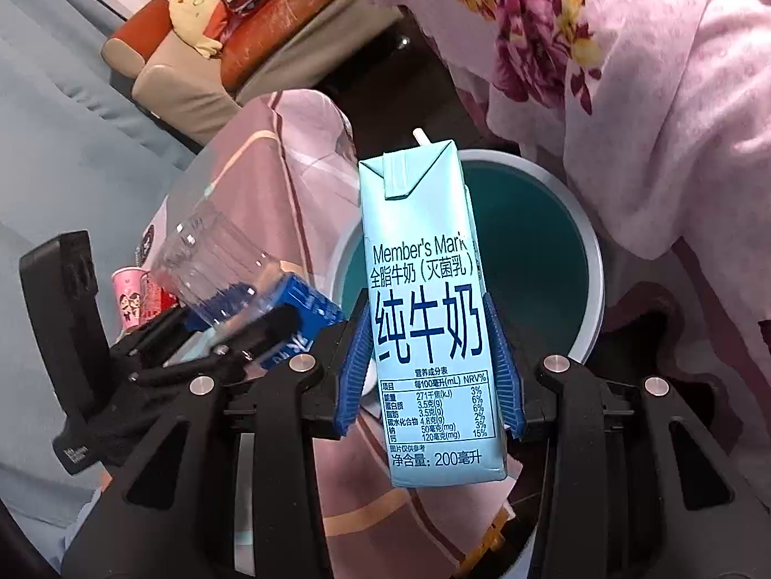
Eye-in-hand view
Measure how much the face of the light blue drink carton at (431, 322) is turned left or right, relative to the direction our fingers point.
8 degrees left.
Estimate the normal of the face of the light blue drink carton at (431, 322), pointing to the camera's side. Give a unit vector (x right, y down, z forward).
x=-0.24, y=-0.12, z=-0.96
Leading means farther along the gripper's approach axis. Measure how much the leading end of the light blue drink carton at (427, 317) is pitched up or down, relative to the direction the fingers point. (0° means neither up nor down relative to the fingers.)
55 degrees up.
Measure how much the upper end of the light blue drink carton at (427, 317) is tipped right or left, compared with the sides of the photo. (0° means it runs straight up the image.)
5 degrees left.
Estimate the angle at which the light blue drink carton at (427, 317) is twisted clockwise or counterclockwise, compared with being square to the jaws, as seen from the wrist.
7 degrees counterclockwise.
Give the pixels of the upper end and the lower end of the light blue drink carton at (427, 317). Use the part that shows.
(411, 143) and (444, 488)
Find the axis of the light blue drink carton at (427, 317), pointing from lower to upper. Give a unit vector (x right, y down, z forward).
x=-0.06, y=-0.99, z=0.15
